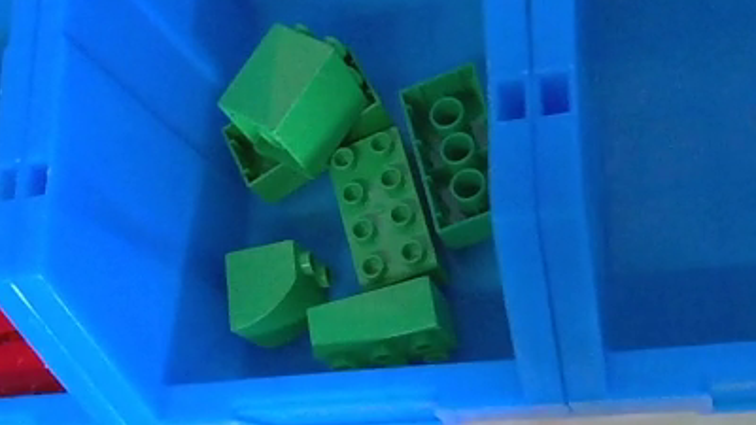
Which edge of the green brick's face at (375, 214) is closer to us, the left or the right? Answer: the right edge
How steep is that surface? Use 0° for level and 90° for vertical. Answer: 2 degrees
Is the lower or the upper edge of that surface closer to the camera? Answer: the lower edge
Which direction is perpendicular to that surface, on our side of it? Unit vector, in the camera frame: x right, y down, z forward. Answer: (-0.34, -0.42, -0.84)
